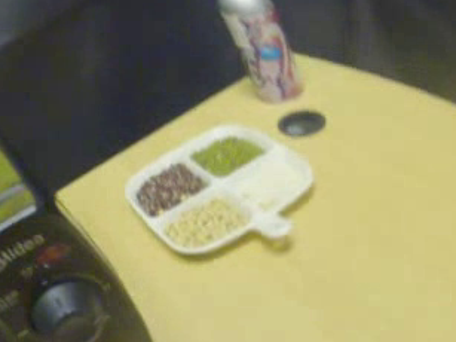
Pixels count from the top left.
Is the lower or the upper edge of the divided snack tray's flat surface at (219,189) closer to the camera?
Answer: lower
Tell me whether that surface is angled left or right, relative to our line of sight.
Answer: left
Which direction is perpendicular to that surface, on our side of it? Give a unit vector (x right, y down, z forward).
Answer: [-0.22, -0.80, -0.56]
